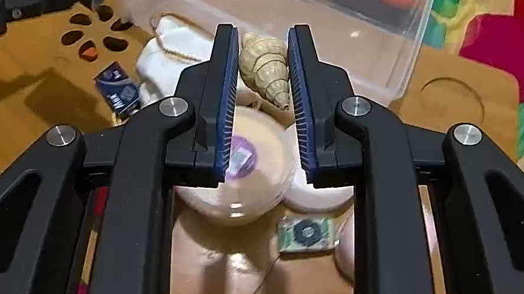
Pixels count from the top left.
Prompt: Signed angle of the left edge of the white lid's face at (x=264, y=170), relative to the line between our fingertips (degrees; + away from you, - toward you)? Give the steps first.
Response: Normal (right, down, forward): x=0.02, y=-0.45, z=-0.89
Line between the fingertips: x=1.00, y=0.00, z=0.02
Result: 0

